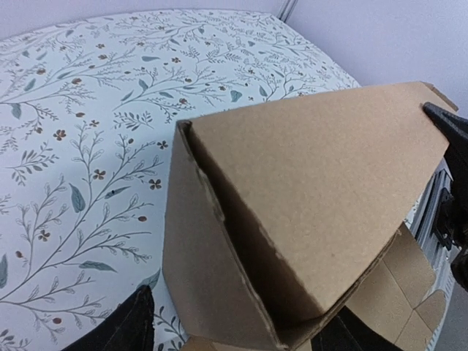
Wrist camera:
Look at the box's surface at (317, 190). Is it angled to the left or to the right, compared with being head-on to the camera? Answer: right
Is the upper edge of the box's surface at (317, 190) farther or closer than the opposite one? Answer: farther
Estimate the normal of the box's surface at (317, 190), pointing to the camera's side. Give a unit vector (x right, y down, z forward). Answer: [0.21, -0.63, -0.75]
